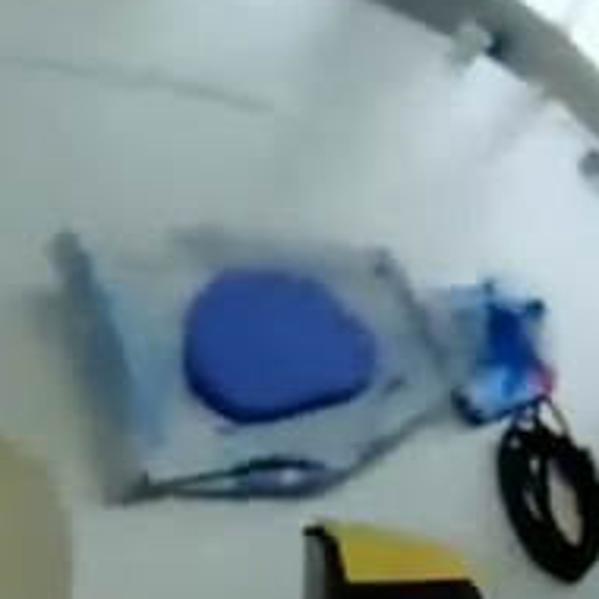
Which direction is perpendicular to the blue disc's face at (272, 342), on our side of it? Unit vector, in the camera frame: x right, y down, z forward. [0.53, -0.59, -0.61]
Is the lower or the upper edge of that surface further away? upper
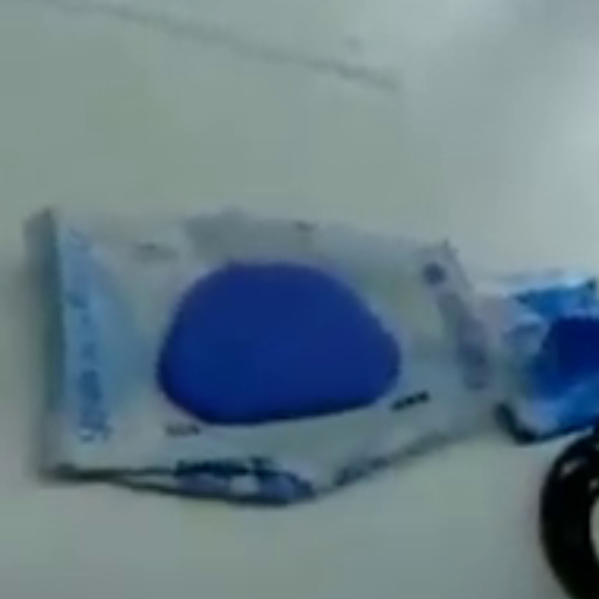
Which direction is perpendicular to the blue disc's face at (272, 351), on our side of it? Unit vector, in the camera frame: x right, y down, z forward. [0.40, -0.45, -0.79]
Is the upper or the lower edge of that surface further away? upper
